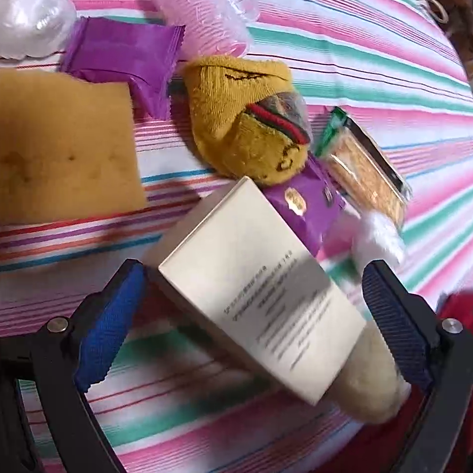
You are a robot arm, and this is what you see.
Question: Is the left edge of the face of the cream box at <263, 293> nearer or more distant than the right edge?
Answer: nearer

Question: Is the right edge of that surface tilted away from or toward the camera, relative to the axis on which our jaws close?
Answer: away

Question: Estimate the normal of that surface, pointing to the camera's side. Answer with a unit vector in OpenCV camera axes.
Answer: x=0.43, y=-0.05, z=-0.90

